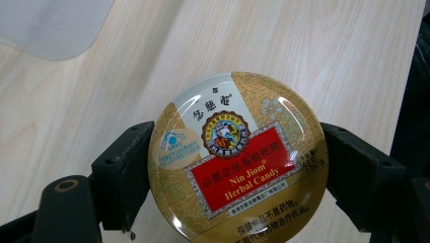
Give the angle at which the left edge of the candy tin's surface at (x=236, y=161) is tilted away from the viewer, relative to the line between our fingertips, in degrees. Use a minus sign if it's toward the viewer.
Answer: -1
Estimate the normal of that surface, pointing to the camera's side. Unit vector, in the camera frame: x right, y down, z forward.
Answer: x=0.02, y=-0.07, z=-1.00
